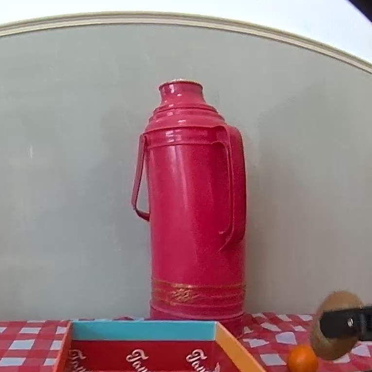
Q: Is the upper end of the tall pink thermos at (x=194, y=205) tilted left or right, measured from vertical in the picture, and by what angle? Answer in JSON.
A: {"direction": "left", "degrees": 5}
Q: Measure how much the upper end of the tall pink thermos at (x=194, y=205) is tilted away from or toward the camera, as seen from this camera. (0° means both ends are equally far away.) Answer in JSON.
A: {"direction": "away", "degrees": 1}
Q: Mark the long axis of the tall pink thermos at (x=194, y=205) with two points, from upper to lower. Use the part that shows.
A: (x=173, y=80) and (x=196, y=332)
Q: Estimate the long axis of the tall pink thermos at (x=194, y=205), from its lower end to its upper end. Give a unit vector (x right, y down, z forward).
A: (-0.07, -1.00, 0.07)
